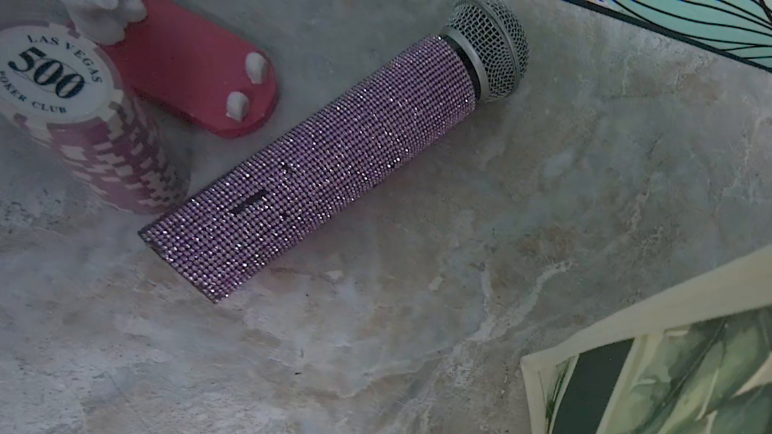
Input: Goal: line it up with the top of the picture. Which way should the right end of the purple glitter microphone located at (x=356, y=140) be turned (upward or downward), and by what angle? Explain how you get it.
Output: Ends: right (x=516, y=18); left (x=180, y=274)
Result: Turn it 37° downward.
